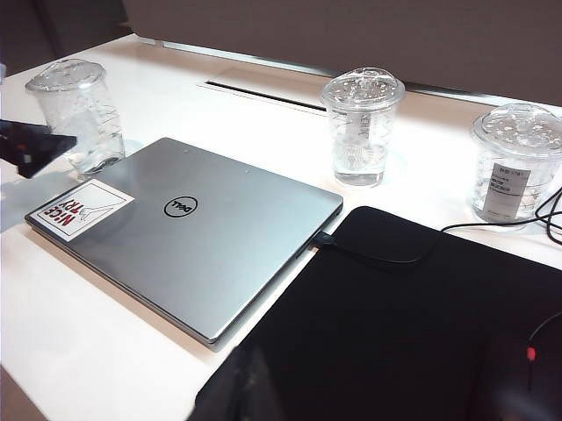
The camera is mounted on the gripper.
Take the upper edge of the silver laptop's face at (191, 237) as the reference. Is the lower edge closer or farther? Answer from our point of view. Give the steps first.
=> Normal (right, down, forward): x=-0.09, y=-0.77, z=-0.63
Result: Closer
